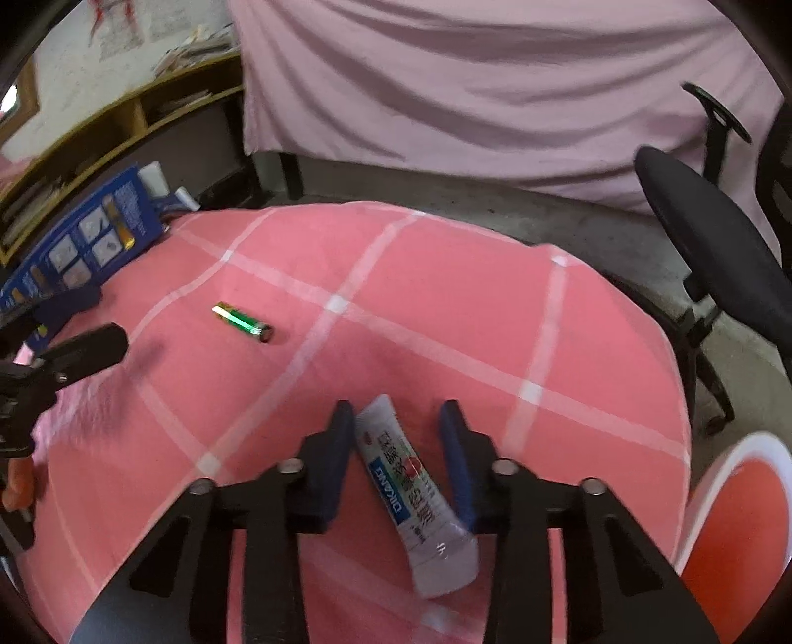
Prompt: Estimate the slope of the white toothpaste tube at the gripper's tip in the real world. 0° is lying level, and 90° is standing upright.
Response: 10 degrees

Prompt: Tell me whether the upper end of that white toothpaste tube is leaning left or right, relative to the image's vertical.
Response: left

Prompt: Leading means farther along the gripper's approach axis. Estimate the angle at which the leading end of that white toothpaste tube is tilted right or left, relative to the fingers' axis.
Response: left by 26 degrees

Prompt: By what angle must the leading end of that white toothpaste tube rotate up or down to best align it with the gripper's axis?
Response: turn it down by 25 degrees

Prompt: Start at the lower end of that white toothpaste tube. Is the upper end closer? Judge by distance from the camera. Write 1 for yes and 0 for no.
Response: 0

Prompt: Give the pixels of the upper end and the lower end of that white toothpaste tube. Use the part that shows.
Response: (362, 402) and (460, 589)

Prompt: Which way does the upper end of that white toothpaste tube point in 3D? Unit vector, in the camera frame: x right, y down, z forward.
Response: x=-0.41, y=-0.57, z=0.71

